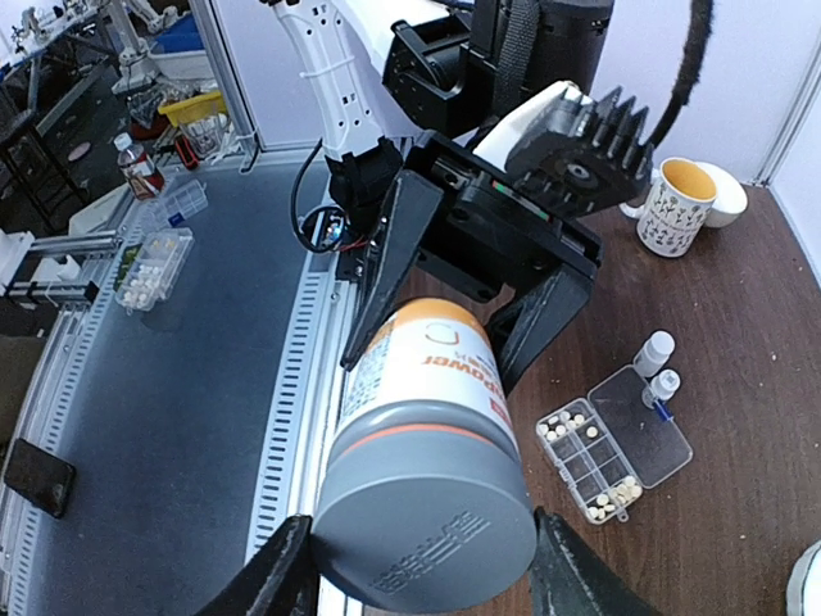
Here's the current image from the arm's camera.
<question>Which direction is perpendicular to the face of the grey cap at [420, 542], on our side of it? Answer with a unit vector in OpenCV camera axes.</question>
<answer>[0.00, 0.26, -0.97]</answer>
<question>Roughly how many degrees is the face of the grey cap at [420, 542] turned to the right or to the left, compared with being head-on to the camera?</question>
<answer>2° right.</answer>
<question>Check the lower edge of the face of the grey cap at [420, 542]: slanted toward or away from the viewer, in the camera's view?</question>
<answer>Away.</answer>
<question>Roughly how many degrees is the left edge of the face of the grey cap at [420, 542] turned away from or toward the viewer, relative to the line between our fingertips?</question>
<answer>1° toward.</answer>
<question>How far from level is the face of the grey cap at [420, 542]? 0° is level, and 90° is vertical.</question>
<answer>48°.</answer>
